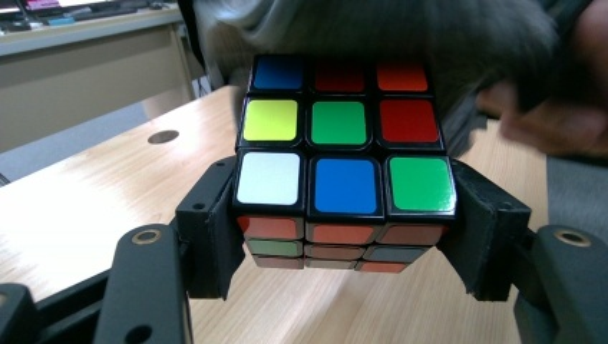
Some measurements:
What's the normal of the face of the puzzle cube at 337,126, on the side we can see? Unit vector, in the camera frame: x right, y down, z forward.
(-0.02, -0.40, -0.92)
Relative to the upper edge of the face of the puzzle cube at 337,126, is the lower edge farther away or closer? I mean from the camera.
Closer.
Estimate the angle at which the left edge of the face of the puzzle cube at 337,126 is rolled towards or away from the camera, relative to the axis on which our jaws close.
1° away.
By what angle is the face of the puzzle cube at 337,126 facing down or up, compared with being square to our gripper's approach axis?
41° up.
